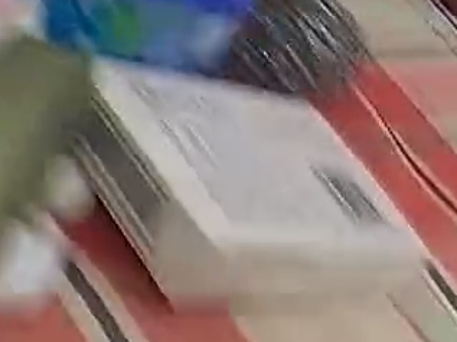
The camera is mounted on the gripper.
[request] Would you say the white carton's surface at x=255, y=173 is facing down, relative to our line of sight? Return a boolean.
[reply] False
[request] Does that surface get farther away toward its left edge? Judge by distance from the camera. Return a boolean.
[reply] False
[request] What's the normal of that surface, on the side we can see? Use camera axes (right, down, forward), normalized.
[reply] x=0.58, y=-0.71, z=-0.41
